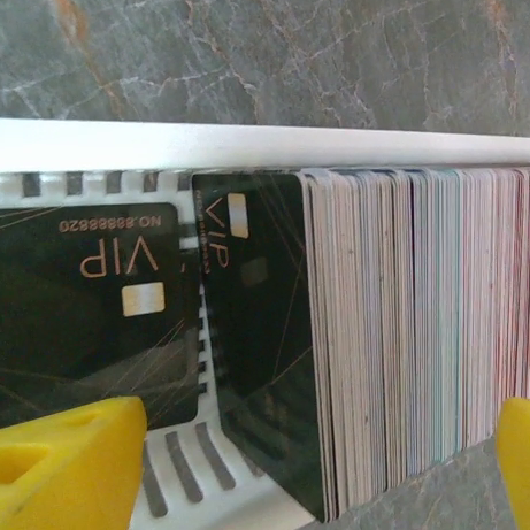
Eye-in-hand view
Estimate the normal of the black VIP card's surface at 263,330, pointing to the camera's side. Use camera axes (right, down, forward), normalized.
[-0.84, 0.20, -0.50]

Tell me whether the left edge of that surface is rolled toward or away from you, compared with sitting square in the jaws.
away

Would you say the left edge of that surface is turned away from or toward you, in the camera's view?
away

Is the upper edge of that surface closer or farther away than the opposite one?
closer

